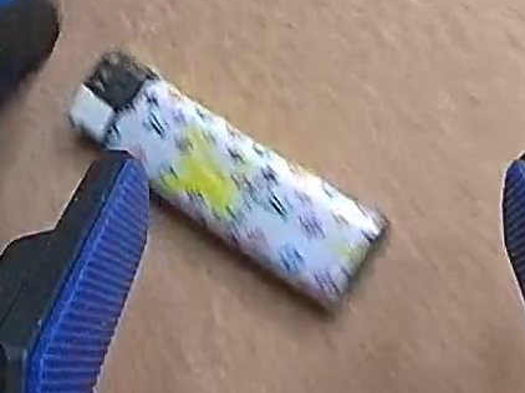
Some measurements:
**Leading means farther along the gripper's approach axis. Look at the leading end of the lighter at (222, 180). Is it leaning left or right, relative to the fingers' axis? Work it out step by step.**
Ends: left (89, 72); right (360, 281)
Axis, right to left (right, down, forward): x=-0.74, y=-0.56, z=0.36
Fingers: x=0.07, y=-0.53, z=0.85
Result: left

